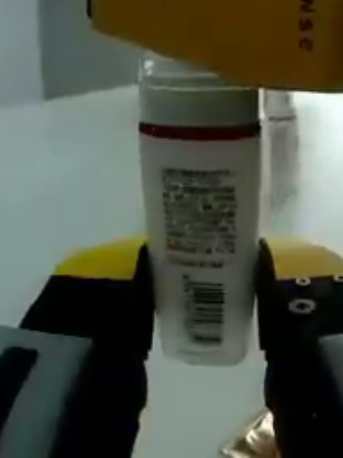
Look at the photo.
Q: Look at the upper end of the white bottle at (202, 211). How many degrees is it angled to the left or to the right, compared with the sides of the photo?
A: 0 degrees
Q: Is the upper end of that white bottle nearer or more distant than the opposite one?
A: nearer
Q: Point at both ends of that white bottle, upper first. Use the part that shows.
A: (201, 54) and (203, 365)
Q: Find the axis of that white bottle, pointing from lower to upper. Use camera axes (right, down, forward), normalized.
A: [-0.03, -0.86, -0.51]
